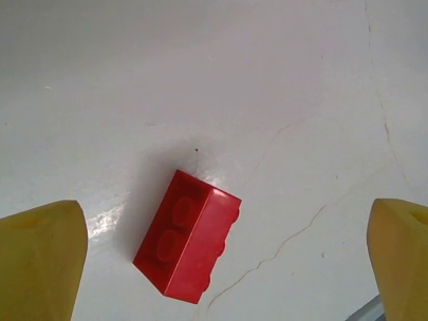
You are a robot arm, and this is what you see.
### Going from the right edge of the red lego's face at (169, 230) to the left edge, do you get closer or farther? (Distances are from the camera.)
Farther

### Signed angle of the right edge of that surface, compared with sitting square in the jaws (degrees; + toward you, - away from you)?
43

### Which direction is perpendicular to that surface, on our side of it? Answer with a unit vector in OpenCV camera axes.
(-0.71, -0.38, -0.60)

